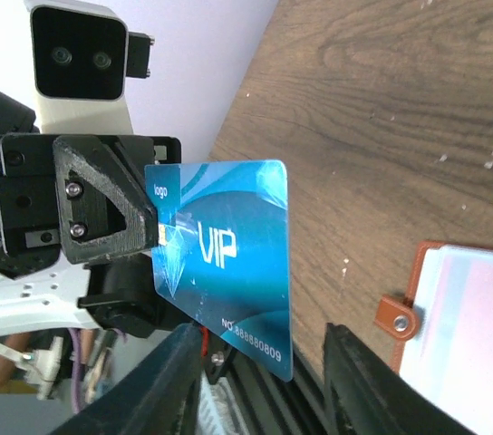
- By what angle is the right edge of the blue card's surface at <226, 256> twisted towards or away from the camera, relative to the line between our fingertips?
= towards by 49°
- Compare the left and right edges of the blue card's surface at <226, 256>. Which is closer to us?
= right
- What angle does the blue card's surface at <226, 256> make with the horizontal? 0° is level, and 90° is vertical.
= 26°
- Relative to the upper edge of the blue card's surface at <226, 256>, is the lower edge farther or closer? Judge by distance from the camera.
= farther
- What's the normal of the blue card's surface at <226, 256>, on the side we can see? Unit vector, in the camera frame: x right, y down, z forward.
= x=-0.78, y=0.15, z=-0.61
